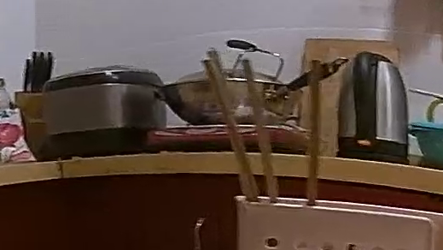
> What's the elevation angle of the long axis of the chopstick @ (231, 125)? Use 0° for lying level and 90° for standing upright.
71°
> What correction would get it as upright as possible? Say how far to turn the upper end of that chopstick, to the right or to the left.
turn it to the right by 16°
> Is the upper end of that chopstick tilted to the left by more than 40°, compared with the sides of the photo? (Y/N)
N
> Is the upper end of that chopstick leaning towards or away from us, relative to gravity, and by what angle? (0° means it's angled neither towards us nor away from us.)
towards us by 10°
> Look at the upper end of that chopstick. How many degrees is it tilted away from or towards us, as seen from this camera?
towards us by 6°
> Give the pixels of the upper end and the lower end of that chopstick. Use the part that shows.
(207, 50) and (253, 202)
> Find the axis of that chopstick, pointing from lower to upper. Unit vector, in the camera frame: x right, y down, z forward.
[-0.27, -0.96, -0.10]
